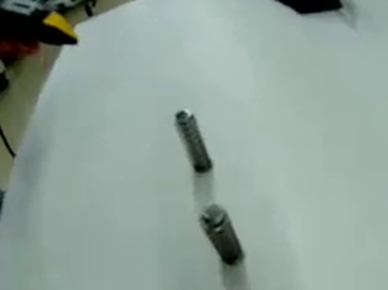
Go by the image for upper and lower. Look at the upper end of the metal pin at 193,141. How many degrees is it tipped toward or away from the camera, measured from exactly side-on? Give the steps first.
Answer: Ends: upper 181,110; lower 205,172
Axis, lower to upper (right, down, forward): (-0.27, -0.67, -0.69)
Result: 43° toward
